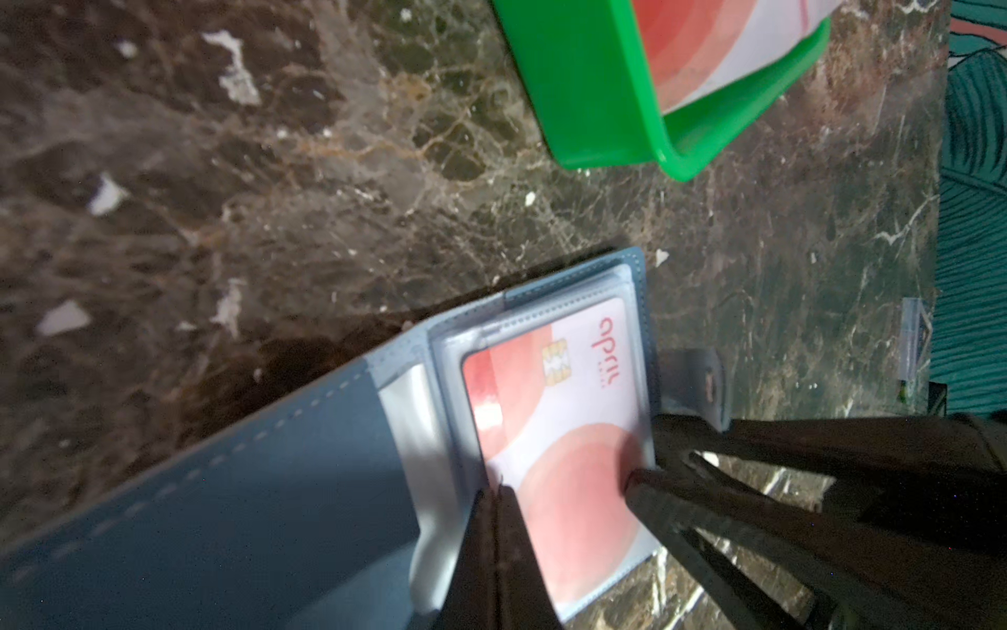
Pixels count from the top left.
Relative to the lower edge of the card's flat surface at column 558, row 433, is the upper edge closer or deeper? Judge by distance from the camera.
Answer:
Closer
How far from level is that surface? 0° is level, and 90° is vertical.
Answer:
6 degrees
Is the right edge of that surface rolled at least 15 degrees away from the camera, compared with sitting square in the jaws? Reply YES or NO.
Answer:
YES
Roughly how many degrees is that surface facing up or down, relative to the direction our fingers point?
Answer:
21 degrees up
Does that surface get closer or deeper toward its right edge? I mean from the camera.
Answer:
Deeper
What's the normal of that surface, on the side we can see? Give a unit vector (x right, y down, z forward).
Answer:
x=0.44, y=0.11, z=-0.89
